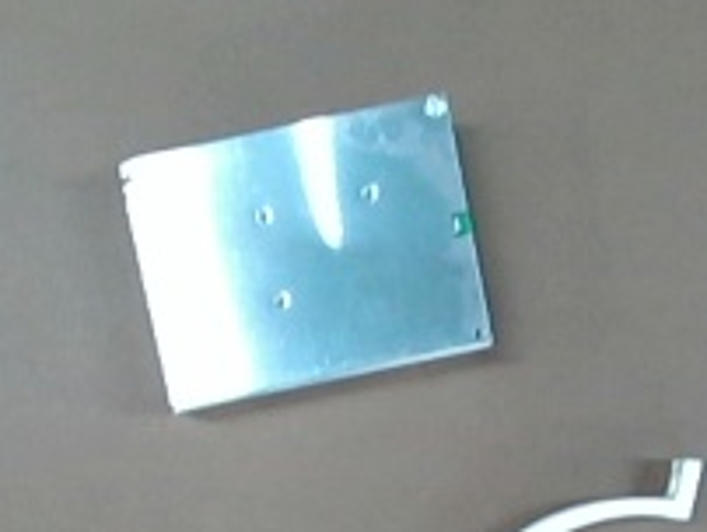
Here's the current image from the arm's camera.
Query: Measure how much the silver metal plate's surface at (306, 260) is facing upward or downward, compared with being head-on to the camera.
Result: Upward by 7°
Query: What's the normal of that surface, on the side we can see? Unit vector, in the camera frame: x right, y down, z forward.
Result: x=0.02, y=-0.11, z=-0.99
